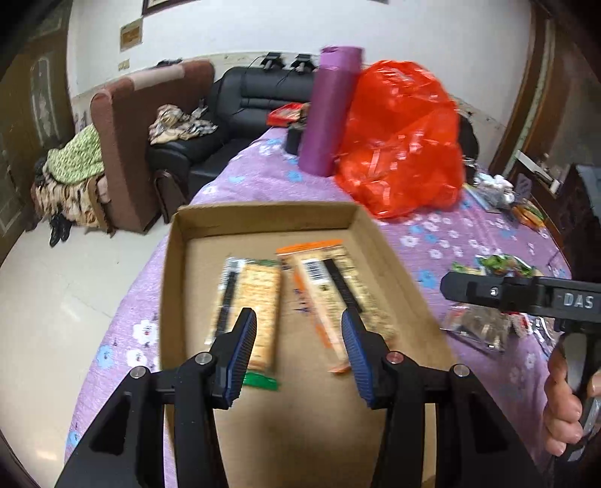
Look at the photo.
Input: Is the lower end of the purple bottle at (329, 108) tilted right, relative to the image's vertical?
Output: no
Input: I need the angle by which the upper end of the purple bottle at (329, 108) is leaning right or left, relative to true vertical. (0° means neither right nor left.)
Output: 2 deg right
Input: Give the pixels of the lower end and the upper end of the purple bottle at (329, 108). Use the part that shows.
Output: (312, 174) and (345, 43)
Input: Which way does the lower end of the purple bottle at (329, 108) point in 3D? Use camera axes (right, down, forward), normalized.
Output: [-0.20, 0.78, 0.59]
